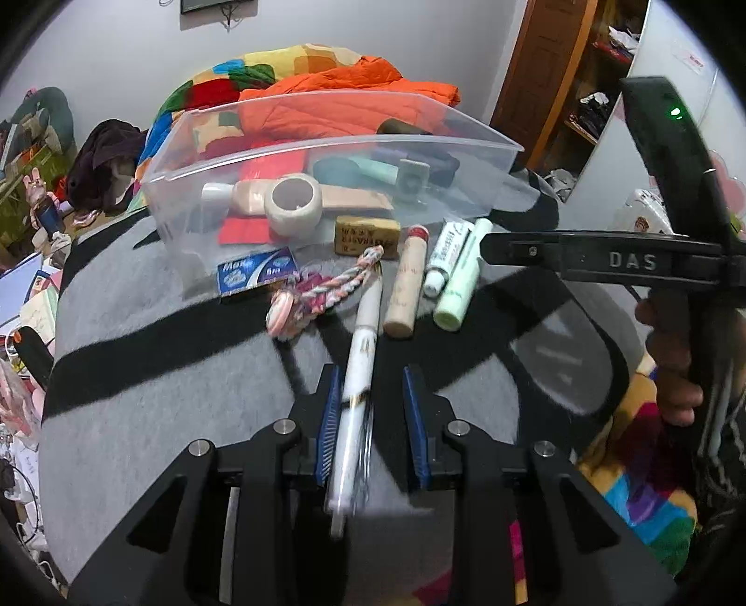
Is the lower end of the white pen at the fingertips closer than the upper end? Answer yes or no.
Yes.
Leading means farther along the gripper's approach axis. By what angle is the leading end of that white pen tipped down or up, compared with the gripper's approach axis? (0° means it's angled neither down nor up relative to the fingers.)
31 degrees up.
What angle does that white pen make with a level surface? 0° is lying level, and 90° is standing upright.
4 degrees.
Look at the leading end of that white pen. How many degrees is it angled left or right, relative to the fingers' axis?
7 degrees right.
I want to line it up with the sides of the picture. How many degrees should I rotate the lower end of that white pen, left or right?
Turn it 9 degrees right.
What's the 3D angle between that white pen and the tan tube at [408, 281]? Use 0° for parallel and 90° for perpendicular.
7 degrees.
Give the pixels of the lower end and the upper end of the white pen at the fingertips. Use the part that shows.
[335, 538] and [376, 264]
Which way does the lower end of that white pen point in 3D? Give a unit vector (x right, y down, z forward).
x=-0.11, y=0.73, z=-0.68
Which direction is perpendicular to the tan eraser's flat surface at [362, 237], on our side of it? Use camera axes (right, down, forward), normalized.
x=-0.05, y=0.68, z=-0.74
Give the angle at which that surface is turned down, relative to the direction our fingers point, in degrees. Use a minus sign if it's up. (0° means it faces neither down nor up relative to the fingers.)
27
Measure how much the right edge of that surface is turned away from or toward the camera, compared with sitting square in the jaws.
3 degrees toward the camera.
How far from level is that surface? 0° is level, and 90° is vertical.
81 degrees.
